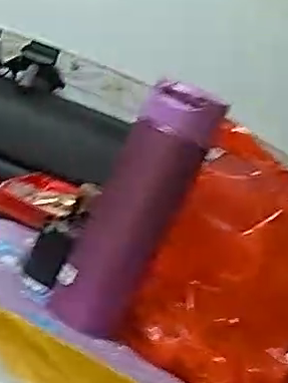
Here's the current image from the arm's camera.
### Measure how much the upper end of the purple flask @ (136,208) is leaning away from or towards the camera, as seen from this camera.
0°

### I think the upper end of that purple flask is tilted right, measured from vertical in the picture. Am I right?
yes

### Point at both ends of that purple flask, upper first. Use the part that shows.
(194,86) and (76,329)

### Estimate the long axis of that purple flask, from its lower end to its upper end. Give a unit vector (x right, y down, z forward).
[0.44, -0.90, 0.03]

